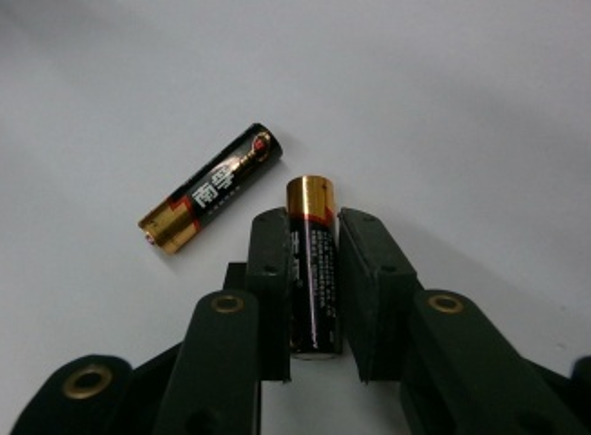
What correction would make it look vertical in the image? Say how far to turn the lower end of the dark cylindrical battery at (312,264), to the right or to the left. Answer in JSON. {"turn": "left", "degrees": 1}
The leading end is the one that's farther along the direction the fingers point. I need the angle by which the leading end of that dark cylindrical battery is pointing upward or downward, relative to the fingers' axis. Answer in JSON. {"direction": "up", "degrees": 52}
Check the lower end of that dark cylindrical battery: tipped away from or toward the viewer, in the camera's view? toward
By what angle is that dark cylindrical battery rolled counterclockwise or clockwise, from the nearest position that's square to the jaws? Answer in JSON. {"direction": "none", "degrees": 0}
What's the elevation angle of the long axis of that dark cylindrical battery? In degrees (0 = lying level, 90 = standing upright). 7 degrees
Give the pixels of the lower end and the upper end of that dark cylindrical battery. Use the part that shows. (314,357) and (310,176)
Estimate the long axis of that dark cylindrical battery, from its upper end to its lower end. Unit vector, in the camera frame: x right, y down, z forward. (0.01, 0.94, -0.34)
